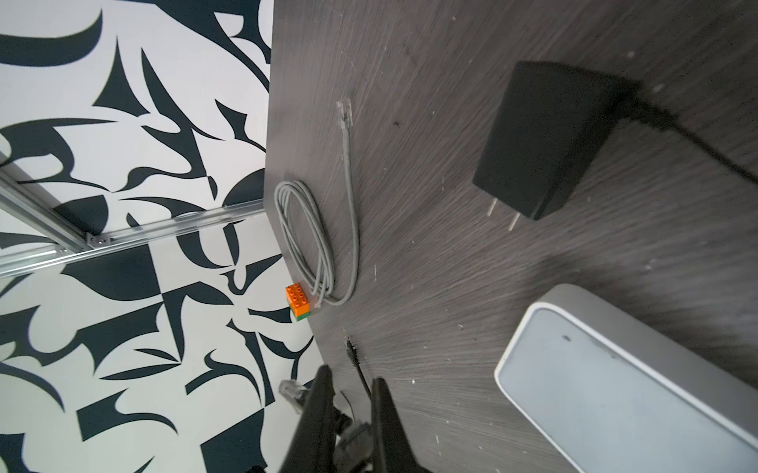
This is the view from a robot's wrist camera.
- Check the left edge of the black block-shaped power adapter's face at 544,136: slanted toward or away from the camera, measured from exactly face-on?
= away
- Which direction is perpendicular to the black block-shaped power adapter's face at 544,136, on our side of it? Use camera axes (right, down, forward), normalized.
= (-0.81, 0.28, -0.52)
